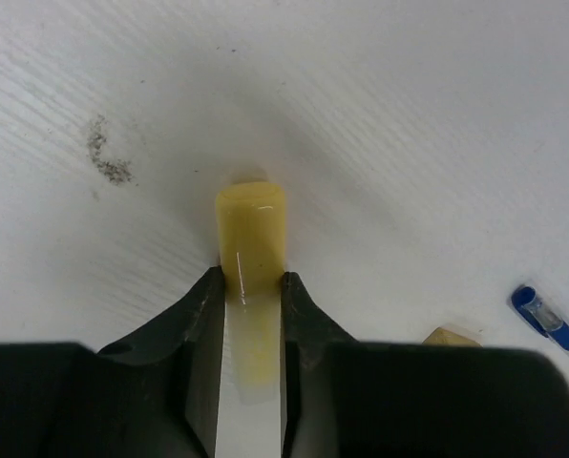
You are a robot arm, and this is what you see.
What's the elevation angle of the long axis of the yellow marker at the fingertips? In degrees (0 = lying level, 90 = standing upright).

2°

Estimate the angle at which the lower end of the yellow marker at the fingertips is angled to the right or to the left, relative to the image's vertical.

2° to the right

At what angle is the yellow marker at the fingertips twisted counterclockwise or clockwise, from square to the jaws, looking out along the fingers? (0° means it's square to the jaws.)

1° counterclockwise

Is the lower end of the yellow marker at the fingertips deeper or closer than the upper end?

Deeper

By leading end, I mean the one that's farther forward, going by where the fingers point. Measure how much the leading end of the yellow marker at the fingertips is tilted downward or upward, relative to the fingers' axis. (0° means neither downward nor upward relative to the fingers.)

74° upward

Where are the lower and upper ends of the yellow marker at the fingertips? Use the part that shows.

(257, 399) and (249, 182)

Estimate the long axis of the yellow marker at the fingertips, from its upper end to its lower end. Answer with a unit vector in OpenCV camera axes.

(-0.02, 0.83, 0.55)

